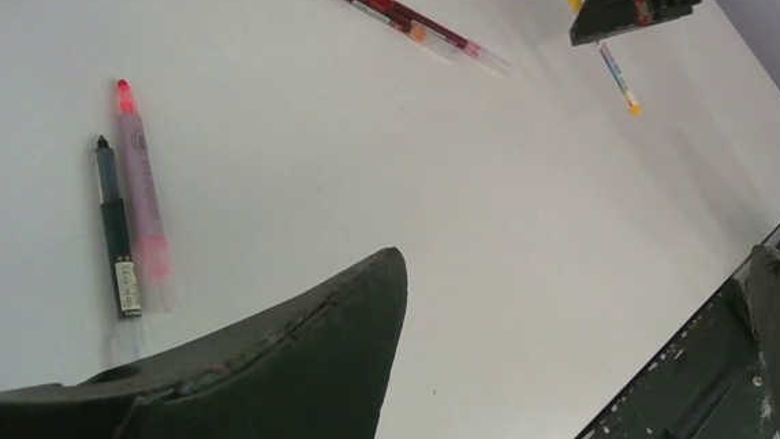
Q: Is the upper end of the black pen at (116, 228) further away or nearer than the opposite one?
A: further away
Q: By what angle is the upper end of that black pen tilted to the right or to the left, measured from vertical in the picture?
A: 9° left
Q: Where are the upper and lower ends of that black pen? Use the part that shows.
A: (101, 137) and (131, 318)
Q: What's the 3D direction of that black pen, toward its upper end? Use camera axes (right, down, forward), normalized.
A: x=-0.27, y=-0.90, z=0.34
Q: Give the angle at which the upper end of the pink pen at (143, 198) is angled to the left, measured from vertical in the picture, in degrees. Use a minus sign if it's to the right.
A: 10
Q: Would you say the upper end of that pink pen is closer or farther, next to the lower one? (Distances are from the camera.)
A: farther
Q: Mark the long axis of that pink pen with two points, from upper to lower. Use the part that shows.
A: (122, 79) and (164, 313)
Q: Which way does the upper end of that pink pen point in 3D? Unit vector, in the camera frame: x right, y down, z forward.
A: x=-0.26, y=-0.92, z=0.29
